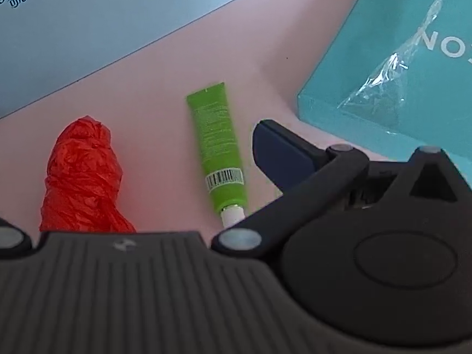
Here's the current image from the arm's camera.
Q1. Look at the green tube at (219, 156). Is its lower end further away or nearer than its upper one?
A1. Nearer

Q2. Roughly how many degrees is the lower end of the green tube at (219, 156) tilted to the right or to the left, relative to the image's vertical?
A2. To the right by 14 degrees

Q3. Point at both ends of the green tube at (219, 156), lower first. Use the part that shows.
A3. (236, 225) and (201, 88)

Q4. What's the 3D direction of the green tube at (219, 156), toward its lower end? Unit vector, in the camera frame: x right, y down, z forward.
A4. [0.23, 0.80, -0.55]

